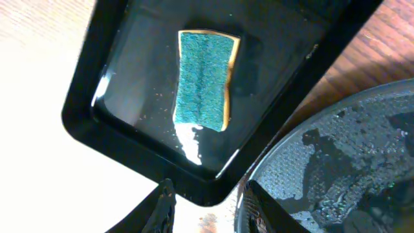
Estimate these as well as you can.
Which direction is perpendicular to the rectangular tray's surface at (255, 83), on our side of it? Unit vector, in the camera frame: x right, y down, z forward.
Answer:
[-0.12, 0.34, -0.93]
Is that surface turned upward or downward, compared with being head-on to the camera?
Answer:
downward
